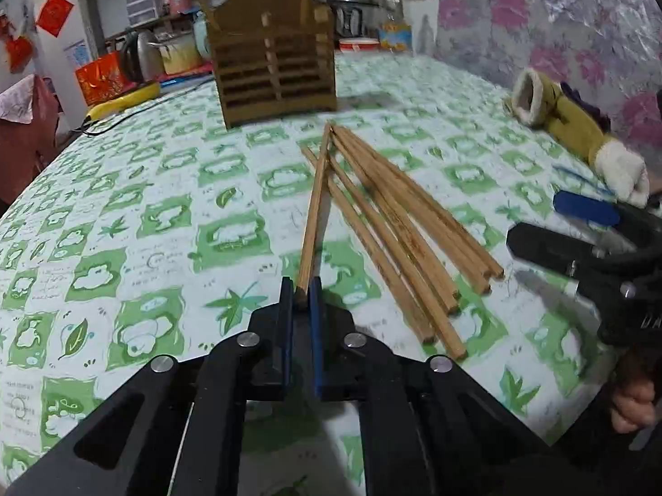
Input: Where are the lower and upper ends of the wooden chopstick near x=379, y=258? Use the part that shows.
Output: x=429, y=341 and x=325, y=177
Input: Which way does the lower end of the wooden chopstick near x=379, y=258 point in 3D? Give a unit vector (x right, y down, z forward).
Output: [0.33, 0.67, -0.66]
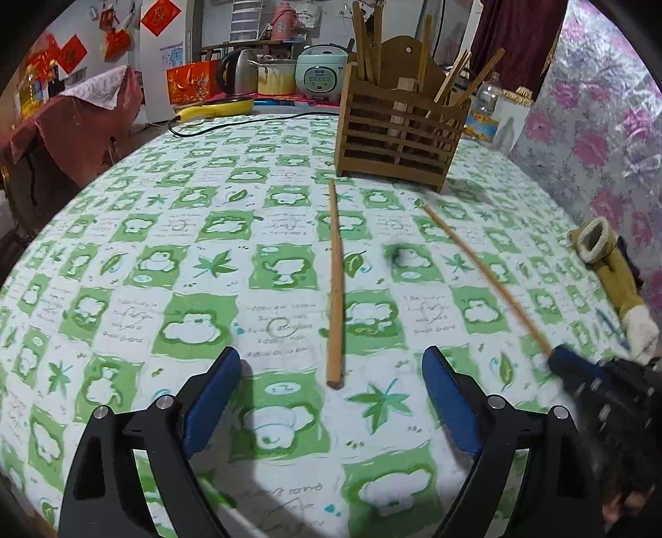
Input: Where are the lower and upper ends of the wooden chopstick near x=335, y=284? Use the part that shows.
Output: x=337, y=388 and x=334, y=180
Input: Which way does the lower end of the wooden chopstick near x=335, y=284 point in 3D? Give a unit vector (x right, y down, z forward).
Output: [0.00, 0.70, -0.72]
